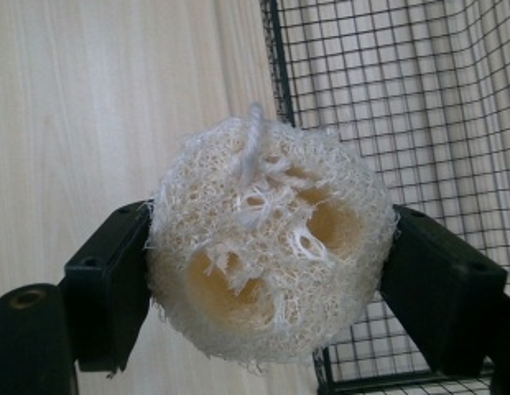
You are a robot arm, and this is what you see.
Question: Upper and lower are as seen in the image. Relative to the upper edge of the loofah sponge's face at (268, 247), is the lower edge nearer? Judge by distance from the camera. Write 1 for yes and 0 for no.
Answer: 0

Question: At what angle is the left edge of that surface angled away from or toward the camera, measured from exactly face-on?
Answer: 4 degrees toward the camera

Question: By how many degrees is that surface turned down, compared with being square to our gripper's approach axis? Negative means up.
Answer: -9

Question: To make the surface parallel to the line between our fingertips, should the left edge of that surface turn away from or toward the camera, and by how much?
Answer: turn it 3 degrees toward the camera

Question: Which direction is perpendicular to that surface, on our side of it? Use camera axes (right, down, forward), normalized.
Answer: [0.03, 0.15, -0.99]

